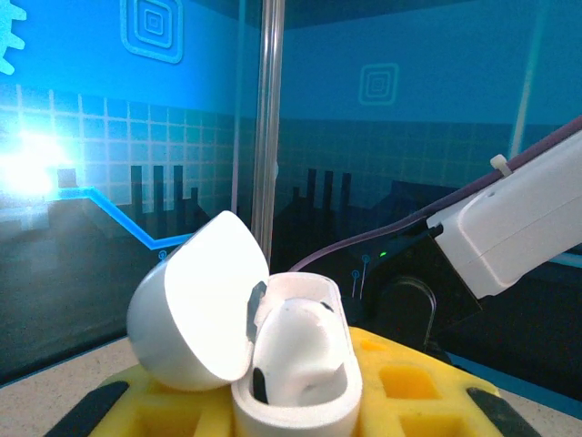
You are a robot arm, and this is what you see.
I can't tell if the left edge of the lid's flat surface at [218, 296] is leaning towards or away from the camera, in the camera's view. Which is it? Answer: towards the camera
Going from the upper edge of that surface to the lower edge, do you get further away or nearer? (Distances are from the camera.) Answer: nearer
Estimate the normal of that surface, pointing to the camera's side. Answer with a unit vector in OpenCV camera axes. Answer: x=0.83, y=-0.45, z=-0.32
